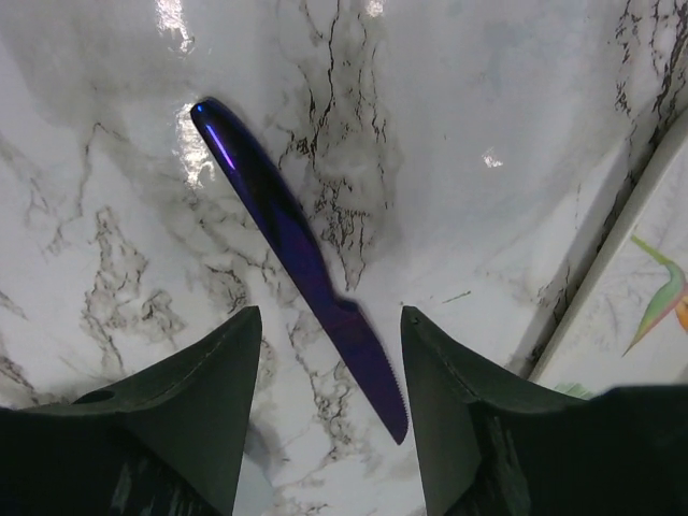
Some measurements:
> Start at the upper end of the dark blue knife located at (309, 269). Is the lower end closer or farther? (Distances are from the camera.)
Farther.
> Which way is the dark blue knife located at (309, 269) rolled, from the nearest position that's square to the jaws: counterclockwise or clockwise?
Counterclockwise.
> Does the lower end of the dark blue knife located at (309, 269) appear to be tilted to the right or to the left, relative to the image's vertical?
To the right.
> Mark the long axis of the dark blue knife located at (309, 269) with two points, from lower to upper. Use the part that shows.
(410, 437) and (207, 97)
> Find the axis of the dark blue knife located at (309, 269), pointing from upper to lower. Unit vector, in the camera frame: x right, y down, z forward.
x=0.38, y=0.72, z=0.58
